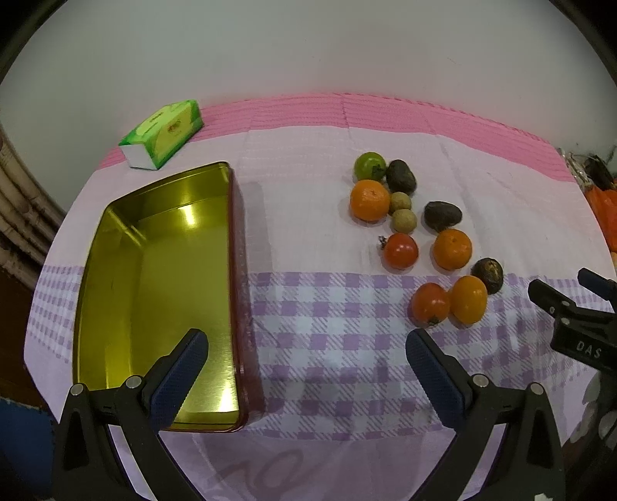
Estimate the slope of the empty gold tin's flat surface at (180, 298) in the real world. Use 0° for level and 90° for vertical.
0 degrees
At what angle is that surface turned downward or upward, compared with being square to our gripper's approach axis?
43 degrees upward
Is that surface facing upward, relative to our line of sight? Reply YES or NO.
YES
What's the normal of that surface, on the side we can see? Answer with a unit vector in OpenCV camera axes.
x=-0.05, y=-0.51, z=-0.86
